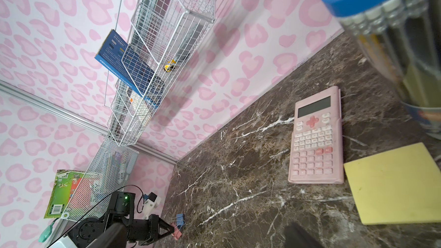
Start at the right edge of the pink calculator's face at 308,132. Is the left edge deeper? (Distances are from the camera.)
yes
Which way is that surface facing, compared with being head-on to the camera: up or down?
up
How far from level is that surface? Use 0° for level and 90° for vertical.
1 deg
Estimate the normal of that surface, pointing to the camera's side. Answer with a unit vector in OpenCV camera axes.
(-0.79, -0.45, -0.41)
